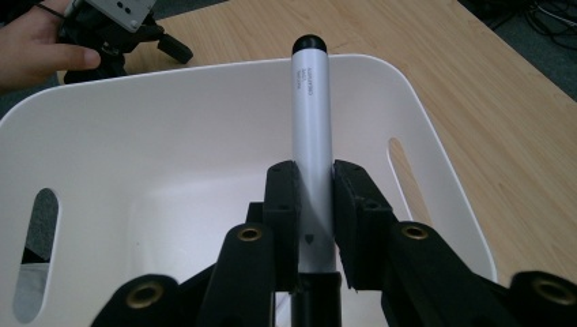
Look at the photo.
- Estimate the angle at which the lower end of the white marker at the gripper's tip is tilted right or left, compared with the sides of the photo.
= 2° right
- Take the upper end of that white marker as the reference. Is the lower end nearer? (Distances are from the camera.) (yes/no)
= Yes
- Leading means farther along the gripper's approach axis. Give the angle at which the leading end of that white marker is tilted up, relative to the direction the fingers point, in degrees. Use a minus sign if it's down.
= 58
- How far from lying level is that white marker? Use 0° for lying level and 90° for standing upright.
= 14°
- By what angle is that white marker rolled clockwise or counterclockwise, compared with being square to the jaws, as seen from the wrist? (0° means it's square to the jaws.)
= 1° counterclockwise
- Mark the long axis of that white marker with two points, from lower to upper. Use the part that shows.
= (318, 271) and (311, 35)
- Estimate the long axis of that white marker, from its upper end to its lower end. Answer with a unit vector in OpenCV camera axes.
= (0.01, 0.97, -0.24)
